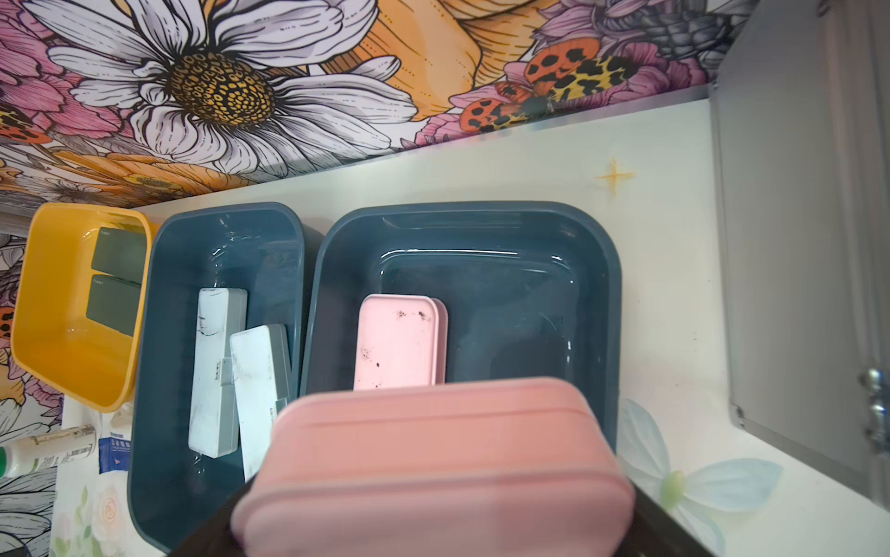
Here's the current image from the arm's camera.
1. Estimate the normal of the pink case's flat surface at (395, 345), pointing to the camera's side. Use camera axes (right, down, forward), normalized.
[-0.34, -0.12, -0.93]
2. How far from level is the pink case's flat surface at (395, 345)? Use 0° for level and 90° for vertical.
1°
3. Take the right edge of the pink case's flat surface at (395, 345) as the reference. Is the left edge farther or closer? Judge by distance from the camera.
farther
